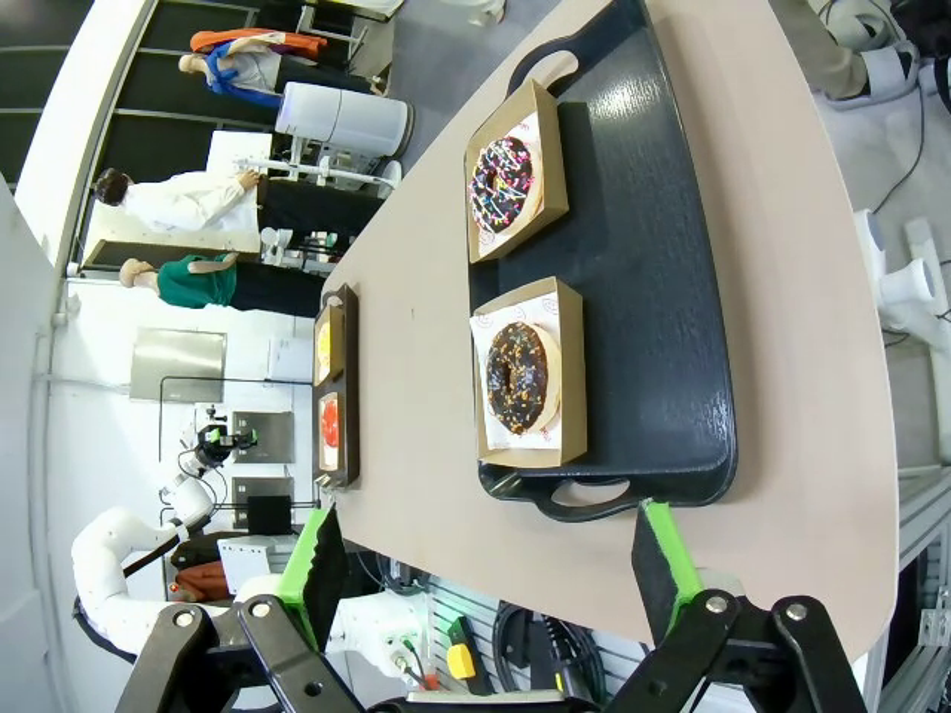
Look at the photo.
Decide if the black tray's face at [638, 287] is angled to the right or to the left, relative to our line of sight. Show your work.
Normal (right, down, forward): [-0.87, -0.06, -0.50]
Result: left
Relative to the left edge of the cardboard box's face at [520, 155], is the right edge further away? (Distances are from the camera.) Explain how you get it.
Normal (right, down, forward): [-0.82, -0.07, -0.57]
Result: nope
